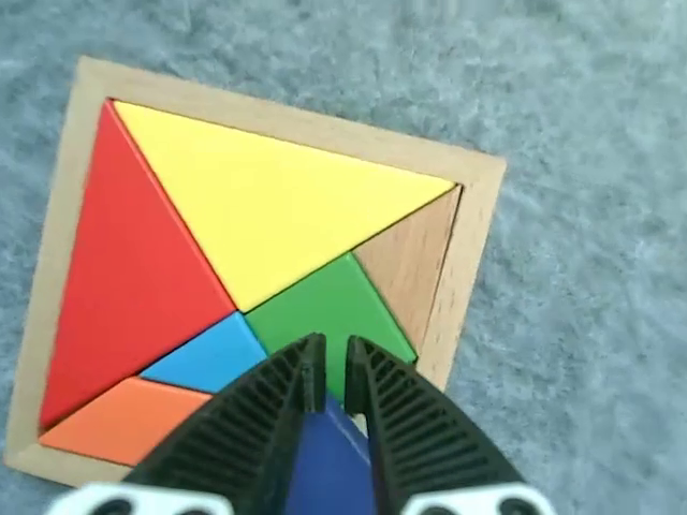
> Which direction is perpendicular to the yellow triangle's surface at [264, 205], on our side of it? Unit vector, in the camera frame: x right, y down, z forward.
[-0.05, 0.00, -1.00]
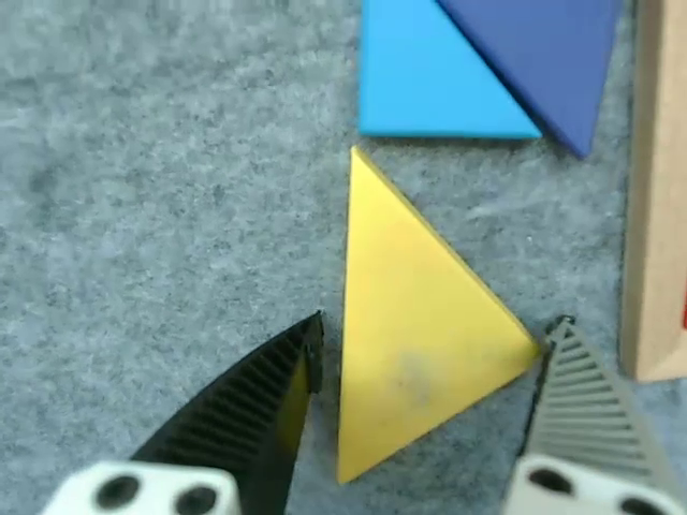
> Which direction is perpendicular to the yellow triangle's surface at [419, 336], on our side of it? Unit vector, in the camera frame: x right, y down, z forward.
[-0.06, 0.40, -0.91]
